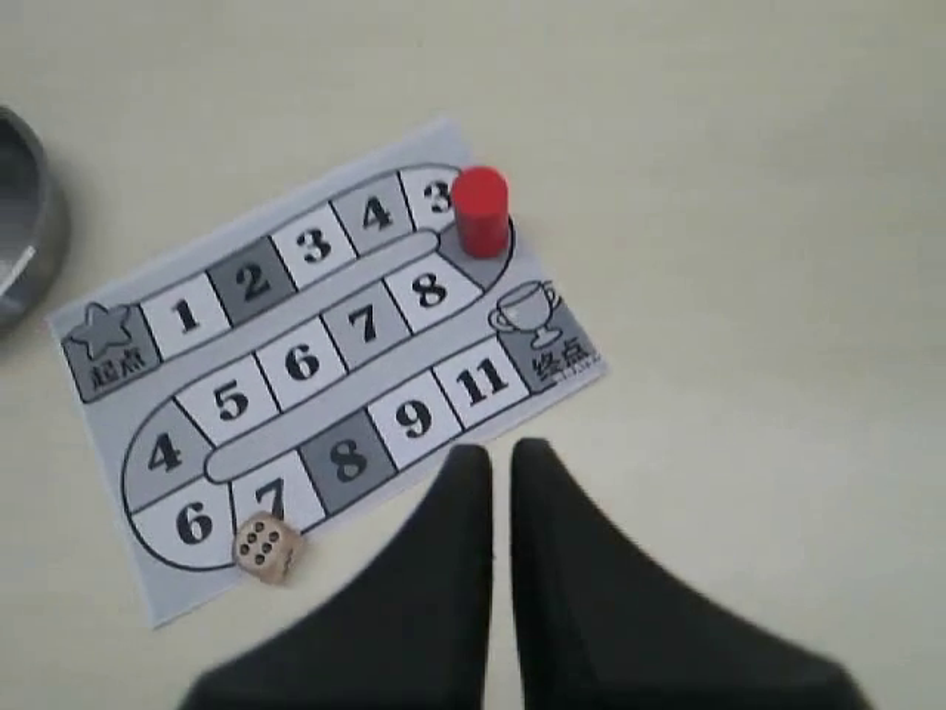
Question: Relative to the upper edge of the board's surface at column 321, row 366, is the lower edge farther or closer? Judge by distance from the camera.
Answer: closer

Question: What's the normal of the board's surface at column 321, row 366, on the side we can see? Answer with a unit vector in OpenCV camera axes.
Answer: (-0.05, -0.30, -0.95)

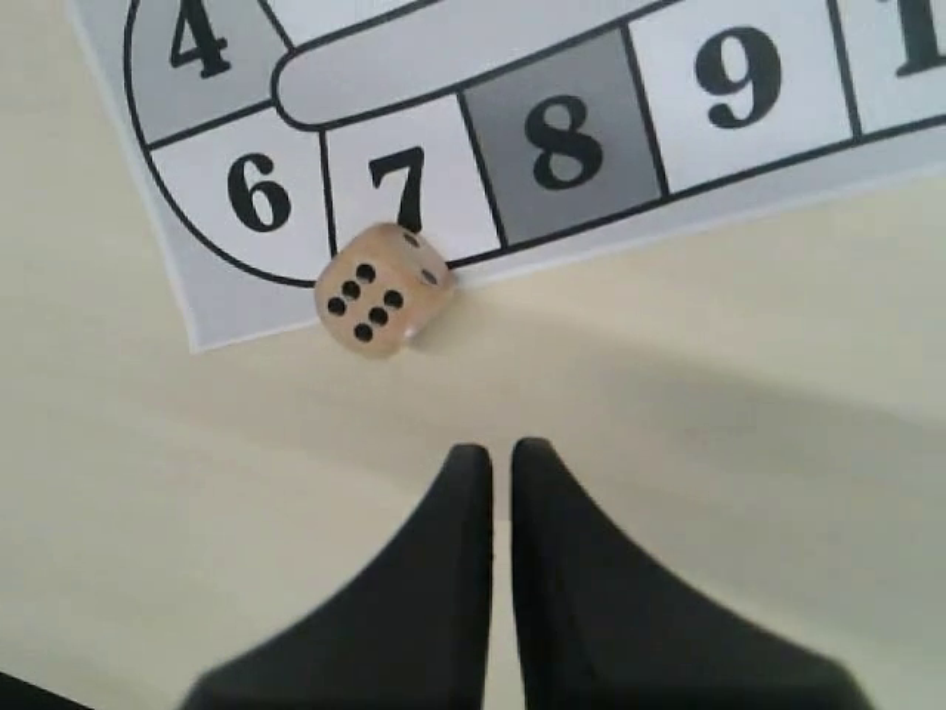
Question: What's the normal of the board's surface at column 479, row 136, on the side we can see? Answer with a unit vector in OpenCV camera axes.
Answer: (-0.25, 0.31, -0.92)

